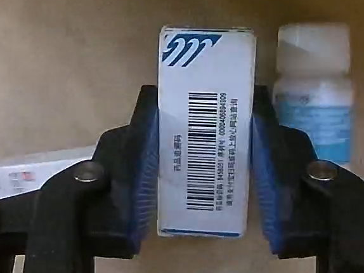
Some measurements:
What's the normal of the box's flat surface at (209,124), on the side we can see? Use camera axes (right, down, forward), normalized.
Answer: (-0.14, 0.18, -0.97)
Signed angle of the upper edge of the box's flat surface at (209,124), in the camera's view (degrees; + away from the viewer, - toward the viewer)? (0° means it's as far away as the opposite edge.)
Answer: -9
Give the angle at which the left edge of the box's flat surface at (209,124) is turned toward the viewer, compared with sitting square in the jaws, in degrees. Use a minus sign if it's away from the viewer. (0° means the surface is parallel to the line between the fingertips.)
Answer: -6
